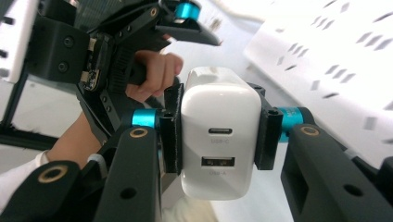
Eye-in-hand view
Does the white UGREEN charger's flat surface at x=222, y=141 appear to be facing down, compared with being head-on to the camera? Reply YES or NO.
YES
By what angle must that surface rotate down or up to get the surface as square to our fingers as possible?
Turn it up by 2°.
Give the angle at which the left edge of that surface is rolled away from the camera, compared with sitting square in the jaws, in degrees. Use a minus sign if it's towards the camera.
-1
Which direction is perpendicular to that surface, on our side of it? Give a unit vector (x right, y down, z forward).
x=0.02, y=0.35, z=-0.94
